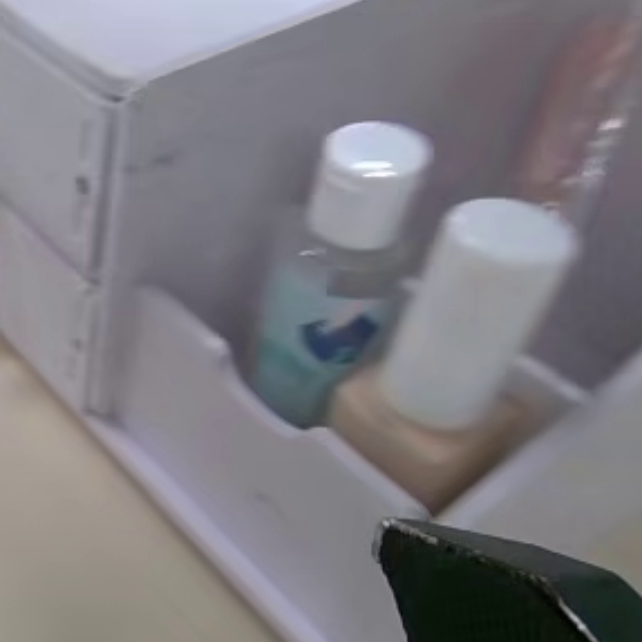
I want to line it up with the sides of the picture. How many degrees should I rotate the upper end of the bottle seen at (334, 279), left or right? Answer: turn it 19 deg left
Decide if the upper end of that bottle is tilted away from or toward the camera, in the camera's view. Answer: toward the camera
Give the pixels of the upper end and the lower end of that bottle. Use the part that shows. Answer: (388, 123) and (284, 421)
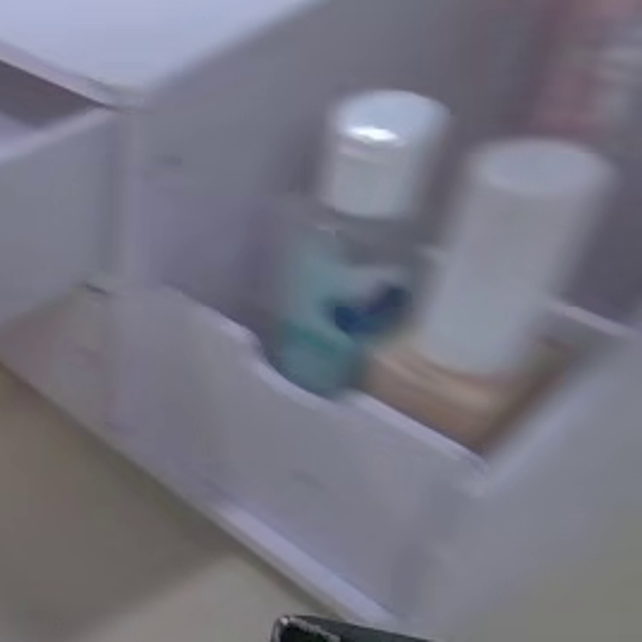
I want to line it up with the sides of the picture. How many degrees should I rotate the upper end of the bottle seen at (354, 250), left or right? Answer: turn it 14 deg left
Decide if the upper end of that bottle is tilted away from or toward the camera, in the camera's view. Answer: toward the camera
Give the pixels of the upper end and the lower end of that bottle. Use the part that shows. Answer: (393, 91) and (318, 394)
